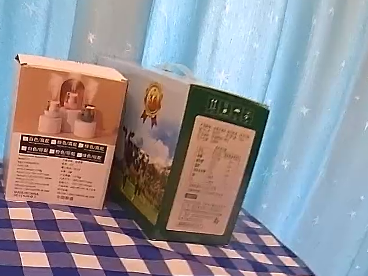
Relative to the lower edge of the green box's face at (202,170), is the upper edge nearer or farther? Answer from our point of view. nearer
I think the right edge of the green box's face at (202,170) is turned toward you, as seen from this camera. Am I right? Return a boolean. false
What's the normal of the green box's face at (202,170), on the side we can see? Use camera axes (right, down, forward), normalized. [0.48, 0.29, -0.83]
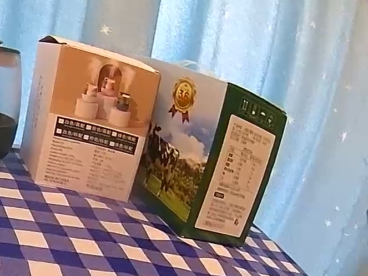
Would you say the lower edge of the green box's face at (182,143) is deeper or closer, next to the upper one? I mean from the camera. closer
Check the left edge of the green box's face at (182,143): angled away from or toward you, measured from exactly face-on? away from me
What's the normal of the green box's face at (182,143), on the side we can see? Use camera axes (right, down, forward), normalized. [-0.73, -0.17, -0.66]
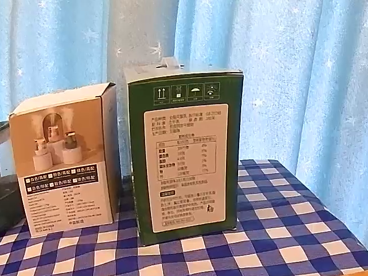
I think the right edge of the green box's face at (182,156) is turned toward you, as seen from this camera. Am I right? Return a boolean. false
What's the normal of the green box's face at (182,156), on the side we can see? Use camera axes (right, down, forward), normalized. [0.17, 0.26, -0.95]
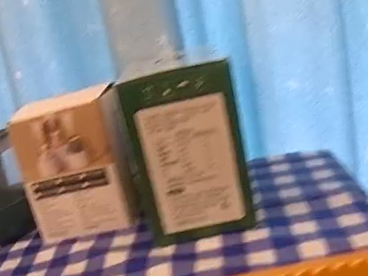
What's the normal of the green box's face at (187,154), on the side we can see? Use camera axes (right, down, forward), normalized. [0.02, 0.24, -0.97]
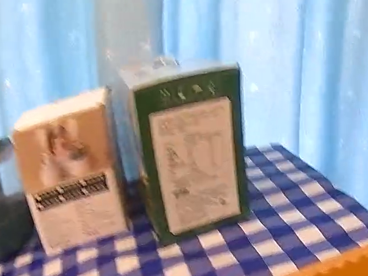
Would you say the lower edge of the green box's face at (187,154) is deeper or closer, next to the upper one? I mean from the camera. deeper
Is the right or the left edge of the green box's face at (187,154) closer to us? the left edge
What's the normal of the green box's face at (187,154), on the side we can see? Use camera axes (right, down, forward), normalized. [0.22, 0.26, -0.94]
